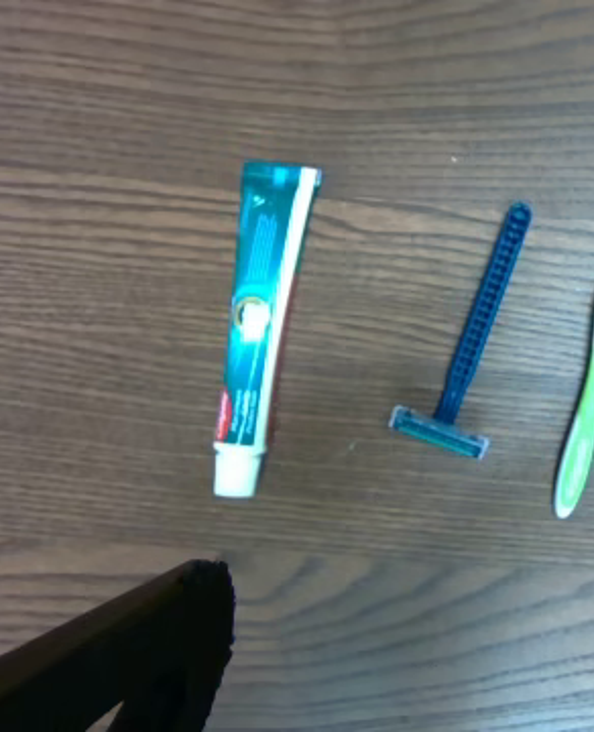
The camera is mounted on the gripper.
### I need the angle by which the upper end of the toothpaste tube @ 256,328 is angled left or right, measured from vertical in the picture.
8 deg right

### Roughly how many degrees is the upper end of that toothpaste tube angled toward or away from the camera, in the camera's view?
7 deg away from the camera

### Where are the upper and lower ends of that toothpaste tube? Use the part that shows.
281,161 and 233,496

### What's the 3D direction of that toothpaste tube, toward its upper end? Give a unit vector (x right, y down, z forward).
[0.13, -0.99, 0.08]

